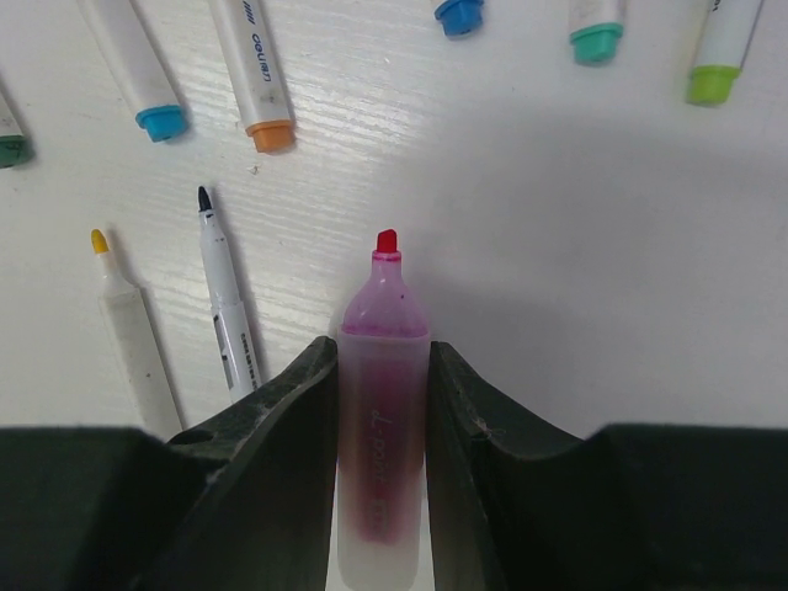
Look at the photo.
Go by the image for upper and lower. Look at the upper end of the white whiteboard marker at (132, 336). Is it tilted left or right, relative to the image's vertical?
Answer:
left
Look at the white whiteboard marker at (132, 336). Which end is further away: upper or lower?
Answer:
lower
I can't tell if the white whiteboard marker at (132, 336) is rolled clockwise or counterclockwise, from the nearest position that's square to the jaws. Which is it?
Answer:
counterclockwise
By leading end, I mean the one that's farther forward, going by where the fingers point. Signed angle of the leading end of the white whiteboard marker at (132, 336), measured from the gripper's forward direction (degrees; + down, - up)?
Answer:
-55
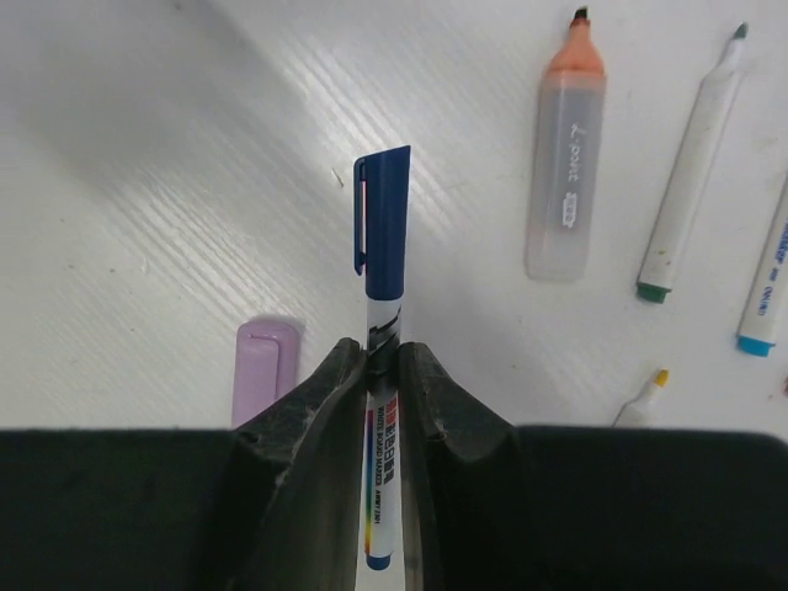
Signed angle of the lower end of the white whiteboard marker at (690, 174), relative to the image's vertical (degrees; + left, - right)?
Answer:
18
